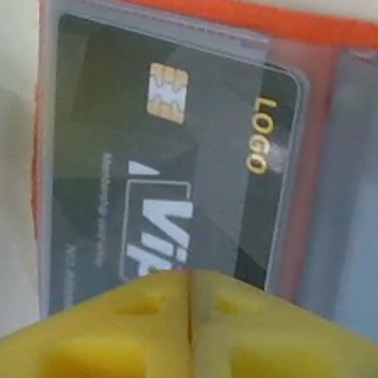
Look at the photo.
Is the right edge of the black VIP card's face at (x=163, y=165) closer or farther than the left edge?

Closer

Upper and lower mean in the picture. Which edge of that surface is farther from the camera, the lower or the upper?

Lower

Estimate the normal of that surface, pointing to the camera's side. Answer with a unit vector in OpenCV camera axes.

(-0.51, 0.32, -0.79)

